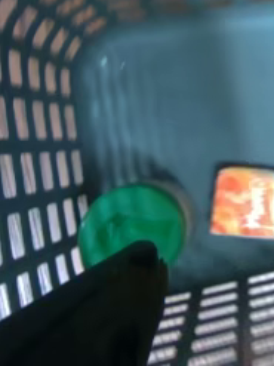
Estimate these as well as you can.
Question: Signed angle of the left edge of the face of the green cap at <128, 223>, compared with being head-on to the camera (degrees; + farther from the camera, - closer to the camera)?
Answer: 12

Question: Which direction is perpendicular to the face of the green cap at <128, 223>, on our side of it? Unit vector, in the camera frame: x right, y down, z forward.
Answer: (-0.20, 0.02, -0.98)

